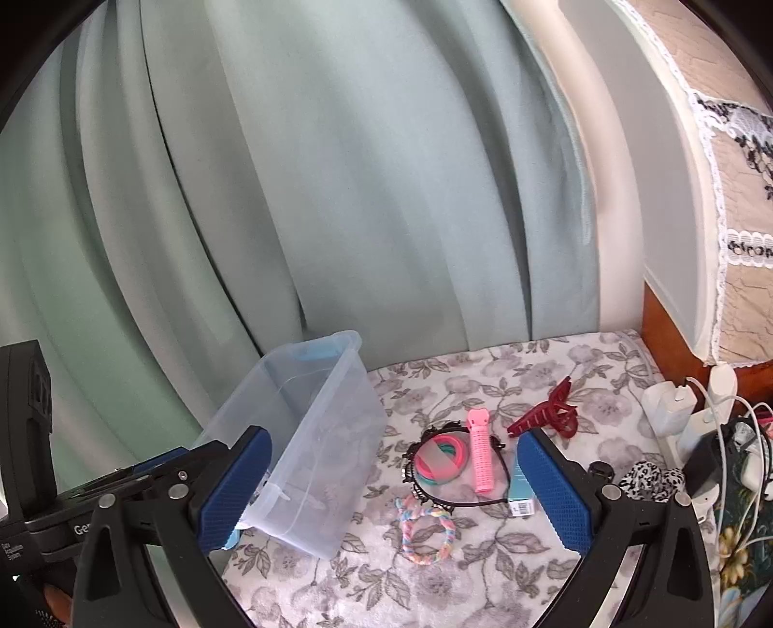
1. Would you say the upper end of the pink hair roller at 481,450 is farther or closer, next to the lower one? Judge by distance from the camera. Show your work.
Ends: upper 475,408; lower 485,493
Axis, lower to upper (right, down, forward): [0.04, -0.70, 0.71]
Result: Farther.
